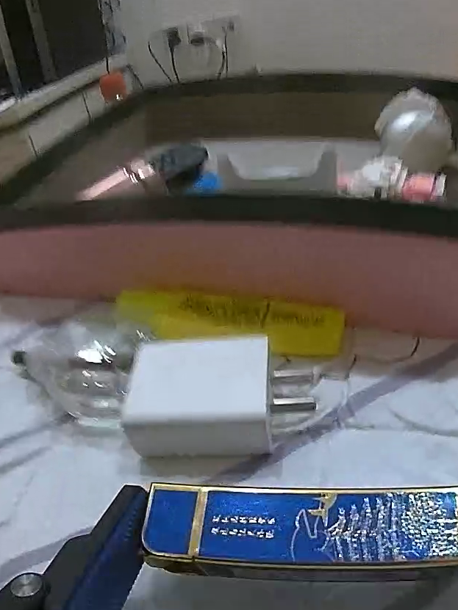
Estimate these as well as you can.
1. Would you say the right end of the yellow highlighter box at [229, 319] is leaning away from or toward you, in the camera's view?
Toward.
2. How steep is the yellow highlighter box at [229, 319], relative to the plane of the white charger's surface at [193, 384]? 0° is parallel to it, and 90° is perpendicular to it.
2°.
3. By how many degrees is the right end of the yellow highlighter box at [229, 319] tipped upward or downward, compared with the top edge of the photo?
Down by 7°.
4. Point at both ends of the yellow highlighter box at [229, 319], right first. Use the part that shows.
[344, 334] and [115, 306]
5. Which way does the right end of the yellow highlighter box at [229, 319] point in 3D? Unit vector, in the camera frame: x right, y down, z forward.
x=0.94, y=0.11, z=-0.32
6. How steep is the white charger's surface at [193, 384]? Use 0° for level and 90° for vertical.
3°.
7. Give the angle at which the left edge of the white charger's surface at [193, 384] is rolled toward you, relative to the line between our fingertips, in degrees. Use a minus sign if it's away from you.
-3
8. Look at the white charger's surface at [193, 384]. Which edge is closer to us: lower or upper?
Lower.
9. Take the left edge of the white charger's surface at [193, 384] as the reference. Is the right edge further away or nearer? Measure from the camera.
Nearer.
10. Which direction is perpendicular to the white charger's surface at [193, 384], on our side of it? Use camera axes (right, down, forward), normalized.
x=-0.17, y=-0.74, z=-0.65
